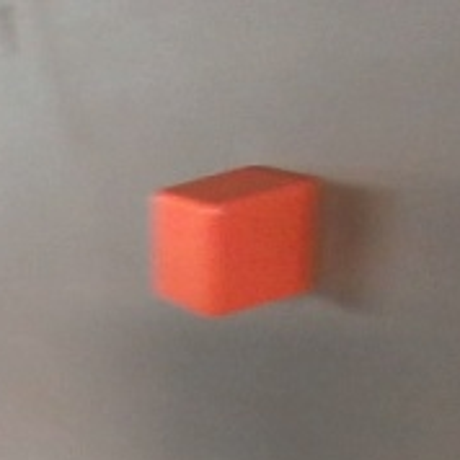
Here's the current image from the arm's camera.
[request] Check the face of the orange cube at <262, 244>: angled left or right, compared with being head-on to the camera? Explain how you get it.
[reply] Normal (right, down, forward): (0.49, 0.17, -0.86)
Result: Right
